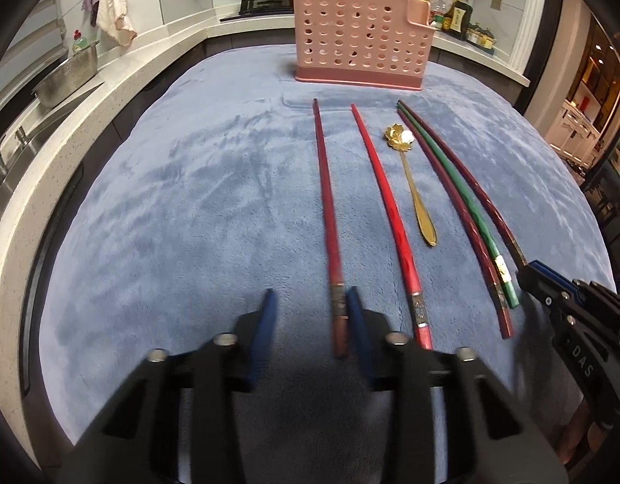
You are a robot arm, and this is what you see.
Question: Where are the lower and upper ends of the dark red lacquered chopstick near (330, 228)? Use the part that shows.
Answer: (342, 358) and (314, 98)

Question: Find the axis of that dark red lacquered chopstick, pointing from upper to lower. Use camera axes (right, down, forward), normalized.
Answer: (0.04, 0.87, -0.49)

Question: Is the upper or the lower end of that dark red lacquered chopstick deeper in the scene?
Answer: The upper end.

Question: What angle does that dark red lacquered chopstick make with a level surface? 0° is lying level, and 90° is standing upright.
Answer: 0°.

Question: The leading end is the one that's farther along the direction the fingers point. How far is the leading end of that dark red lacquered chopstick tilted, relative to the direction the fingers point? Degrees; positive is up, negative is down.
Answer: 43

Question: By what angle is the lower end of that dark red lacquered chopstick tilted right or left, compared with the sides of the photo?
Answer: Right by 6°.

